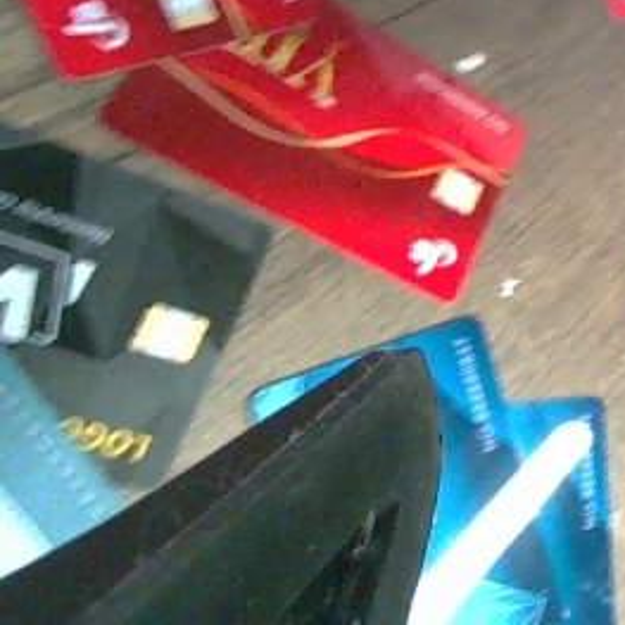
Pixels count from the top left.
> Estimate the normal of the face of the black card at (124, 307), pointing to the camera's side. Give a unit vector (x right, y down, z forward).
(0.36, -0.12, -0.93)
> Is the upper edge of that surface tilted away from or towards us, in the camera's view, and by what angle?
Away by 8 deg.
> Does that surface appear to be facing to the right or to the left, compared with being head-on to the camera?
Right.
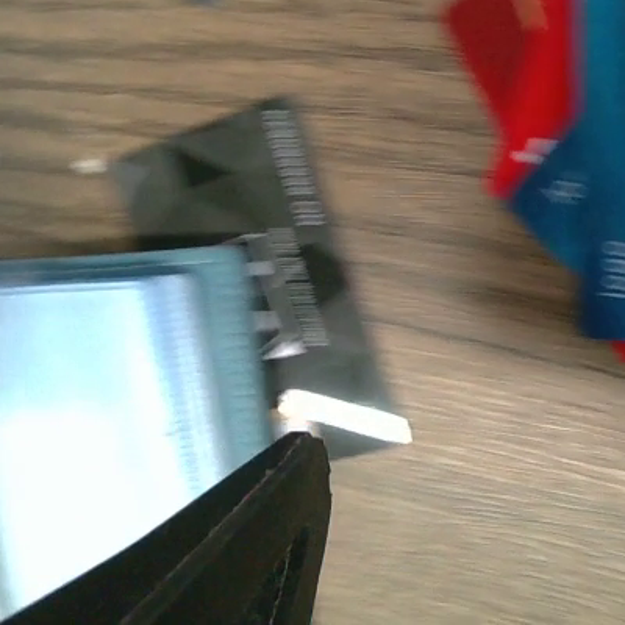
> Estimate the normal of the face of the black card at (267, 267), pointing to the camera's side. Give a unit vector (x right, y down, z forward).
(-0.47, 0.22, -0.85)
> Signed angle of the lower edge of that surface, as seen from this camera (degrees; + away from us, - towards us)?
11
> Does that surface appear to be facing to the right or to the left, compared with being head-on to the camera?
Left.
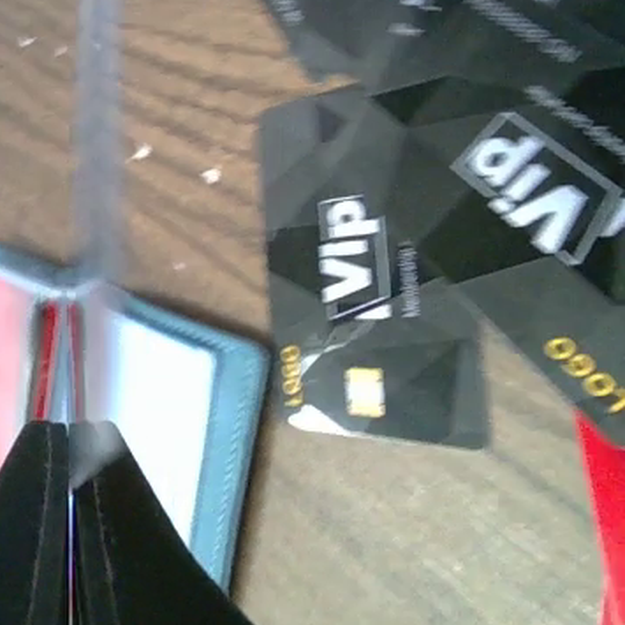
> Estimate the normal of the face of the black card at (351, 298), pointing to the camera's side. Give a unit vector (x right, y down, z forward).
(-0.57, 0.03, -0.82)
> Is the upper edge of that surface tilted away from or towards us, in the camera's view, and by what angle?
Towards by 1 deg.
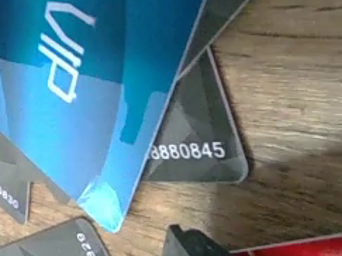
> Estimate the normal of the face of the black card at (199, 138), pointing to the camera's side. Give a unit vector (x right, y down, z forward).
(-0.51, 0.42, -0.75)
